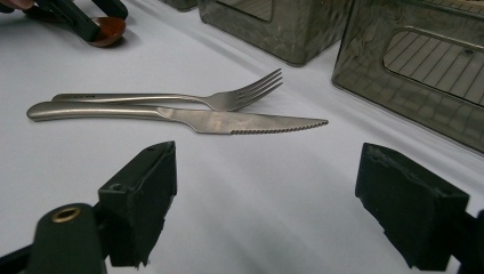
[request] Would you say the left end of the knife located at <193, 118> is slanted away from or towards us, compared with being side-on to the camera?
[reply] away from us
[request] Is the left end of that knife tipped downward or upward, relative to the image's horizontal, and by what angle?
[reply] upward by 5 deg
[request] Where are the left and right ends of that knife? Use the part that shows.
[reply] <28, 104> and <326, 129>
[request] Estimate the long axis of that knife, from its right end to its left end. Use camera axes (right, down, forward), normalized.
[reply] [-0.99, -0.09, 0.10]
